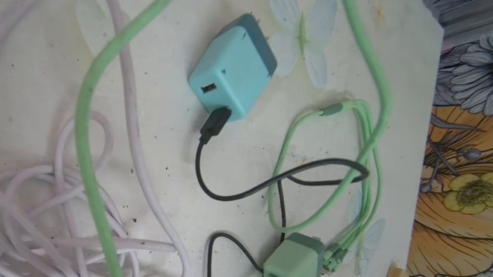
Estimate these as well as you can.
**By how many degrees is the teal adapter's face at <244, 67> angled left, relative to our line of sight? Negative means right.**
-49

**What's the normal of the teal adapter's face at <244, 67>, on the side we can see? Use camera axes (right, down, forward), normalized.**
[0.76, -0.05, -0.65]

